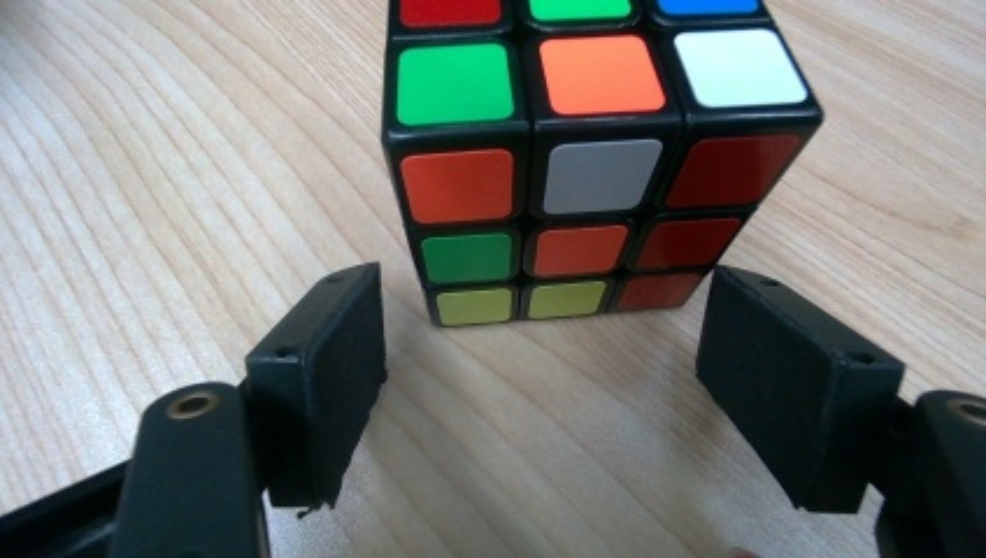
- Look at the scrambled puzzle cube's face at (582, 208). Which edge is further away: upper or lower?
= Lower.
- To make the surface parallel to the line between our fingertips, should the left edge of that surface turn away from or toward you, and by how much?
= Turn it away from me by 4°.
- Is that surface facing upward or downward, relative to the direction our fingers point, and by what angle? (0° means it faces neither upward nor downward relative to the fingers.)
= Down by 43°.
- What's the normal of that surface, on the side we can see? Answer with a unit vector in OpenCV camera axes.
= [0.07, 0.86, -0.50]
